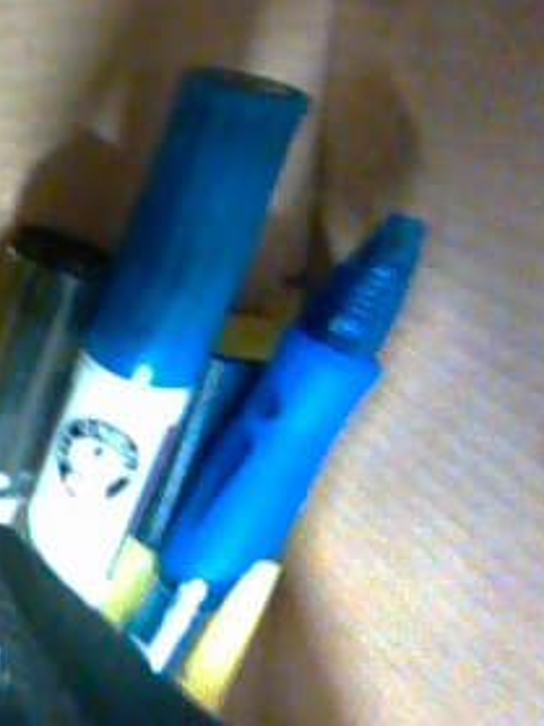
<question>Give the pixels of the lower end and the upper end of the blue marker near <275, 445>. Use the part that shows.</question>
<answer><143, 661> and <411, 218></answer>
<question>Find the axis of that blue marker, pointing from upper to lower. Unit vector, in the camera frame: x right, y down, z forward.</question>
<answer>x=-0.45, y=0.85, z=0.26</answer>
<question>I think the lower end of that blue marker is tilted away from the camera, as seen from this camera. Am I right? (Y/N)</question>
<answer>Y</answer>
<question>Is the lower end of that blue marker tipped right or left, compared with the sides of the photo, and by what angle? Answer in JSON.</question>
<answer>{"direction": "left", "degrees": 31}</answer>
